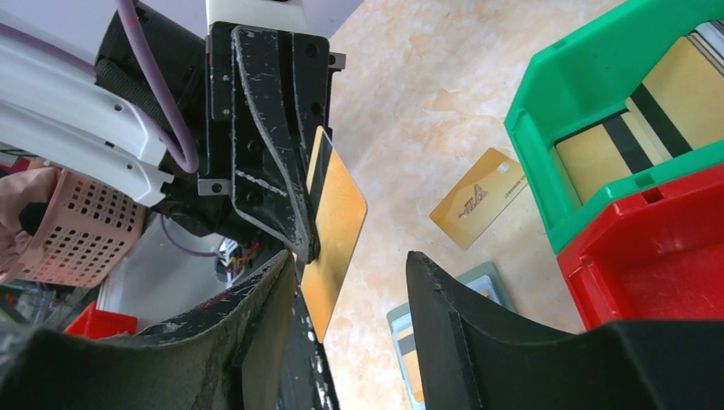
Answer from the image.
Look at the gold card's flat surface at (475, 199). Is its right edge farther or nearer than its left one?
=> Nearer
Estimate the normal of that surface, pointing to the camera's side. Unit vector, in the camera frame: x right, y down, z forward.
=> (-0.63, -0.40, -0.67)
